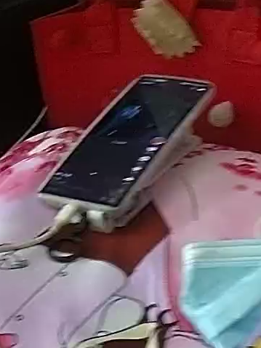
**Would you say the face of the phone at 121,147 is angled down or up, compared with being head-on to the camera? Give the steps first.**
Normal (right, down, forward): [-0.23, -0.70, -0.67]
Result: up

